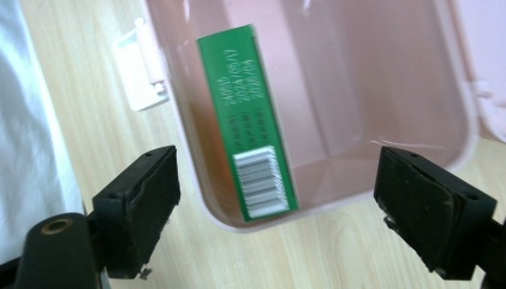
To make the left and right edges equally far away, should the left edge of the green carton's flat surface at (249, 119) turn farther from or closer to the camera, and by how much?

Turn it 1° closer to the camera.

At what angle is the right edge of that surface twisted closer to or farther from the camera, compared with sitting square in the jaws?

0°.

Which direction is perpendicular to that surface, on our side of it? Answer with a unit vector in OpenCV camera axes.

x=0.00, y=0.04, z=-1.00

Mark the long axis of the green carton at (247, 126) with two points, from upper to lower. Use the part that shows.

(223, 30) and (270, 218)

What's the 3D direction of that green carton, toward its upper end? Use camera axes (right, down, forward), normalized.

x=-0.24, y=-0.97, z=-0.04

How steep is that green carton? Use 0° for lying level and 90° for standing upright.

0°.

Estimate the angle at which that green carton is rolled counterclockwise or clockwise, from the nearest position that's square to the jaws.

15° CCW.

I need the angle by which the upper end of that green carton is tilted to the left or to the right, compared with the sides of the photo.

14° left.

